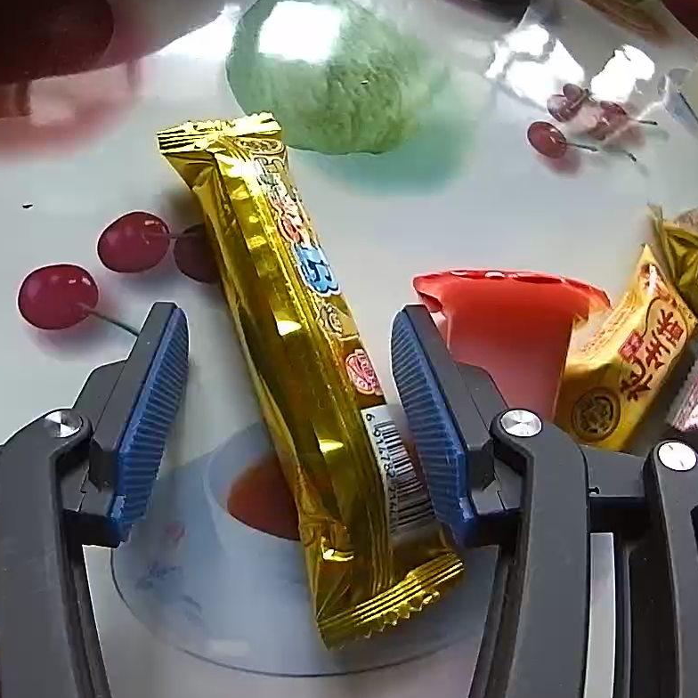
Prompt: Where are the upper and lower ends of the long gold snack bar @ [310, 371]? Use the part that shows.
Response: [222, 111] and [401, 624]

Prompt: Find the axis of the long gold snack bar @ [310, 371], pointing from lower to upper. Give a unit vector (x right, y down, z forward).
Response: x=-0.34, y=-0.91, z=0.21

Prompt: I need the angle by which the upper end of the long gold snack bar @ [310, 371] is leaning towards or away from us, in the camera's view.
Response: Away by 15 degrees

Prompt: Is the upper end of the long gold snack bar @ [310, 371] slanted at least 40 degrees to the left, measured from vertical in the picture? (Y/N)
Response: N

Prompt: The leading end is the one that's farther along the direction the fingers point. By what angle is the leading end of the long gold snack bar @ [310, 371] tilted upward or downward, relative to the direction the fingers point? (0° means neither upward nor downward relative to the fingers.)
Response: Up by 42 degrees

